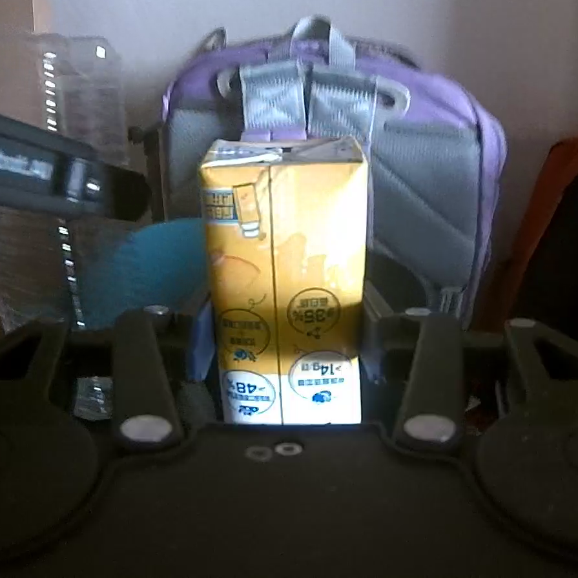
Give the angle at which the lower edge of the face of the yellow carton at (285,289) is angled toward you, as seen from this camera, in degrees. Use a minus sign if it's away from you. -26
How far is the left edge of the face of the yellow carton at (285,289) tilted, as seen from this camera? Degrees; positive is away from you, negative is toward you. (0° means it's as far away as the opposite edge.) 2
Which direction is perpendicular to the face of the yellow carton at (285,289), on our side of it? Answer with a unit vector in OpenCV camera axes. x=-0.03, y=0.43, z=-0.90
